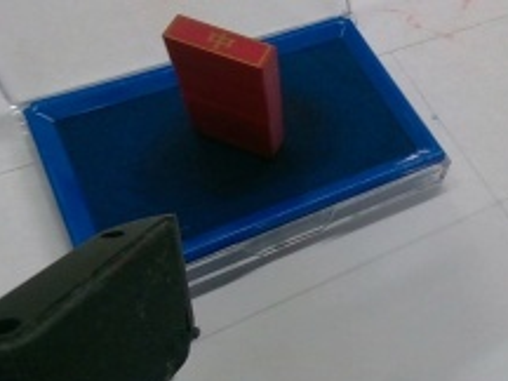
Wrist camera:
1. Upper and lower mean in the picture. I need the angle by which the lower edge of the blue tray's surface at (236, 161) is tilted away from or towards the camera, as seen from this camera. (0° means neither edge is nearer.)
38 degrees towards the camera
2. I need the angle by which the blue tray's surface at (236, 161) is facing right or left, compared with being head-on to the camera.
11 degrees left
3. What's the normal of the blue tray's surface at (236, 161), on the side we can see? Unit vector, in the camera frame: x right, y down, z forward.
(-0.13, -0.56, -0.82)
